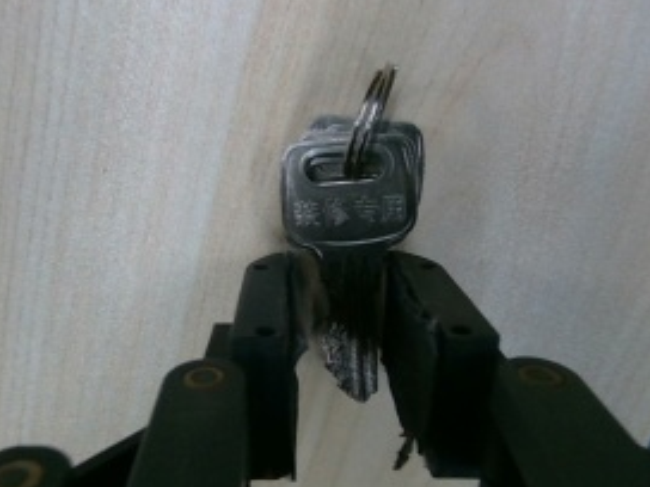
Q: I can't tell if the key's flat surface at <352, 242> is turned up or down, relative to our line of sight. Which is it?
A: down
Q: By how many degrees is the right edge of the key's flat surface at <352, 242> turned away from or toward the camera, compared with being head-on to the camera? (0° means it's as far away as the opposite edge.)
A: away from the camera by 7°
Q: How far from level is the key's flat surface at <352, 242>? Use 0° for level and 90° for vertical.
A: 2°
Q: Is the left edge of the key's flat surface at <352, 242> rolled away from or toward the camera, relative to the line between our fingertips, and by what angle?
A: toward the camera by 1°
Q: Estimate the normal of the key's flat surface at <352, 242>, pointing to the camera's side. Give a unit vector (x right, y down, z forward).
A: x=0.07, y=0.24, z=-0.97
